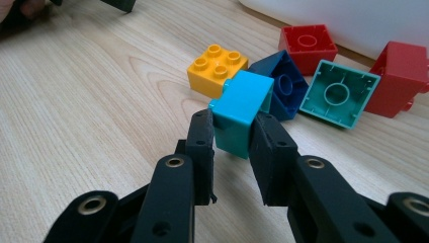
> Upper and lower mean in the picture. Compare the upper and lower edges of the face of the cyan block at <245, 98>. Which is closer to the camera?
the lower edge
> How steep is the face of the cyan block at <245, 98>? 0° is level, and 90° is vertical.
2 degrees
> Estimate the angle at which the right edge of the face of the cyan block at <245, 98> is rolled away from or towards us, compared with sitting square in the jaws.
8 degrees towards us
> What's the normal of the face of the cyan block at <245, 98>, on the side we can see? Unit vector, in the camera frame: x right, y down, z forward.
[-0.13, -0.56, -0.82]
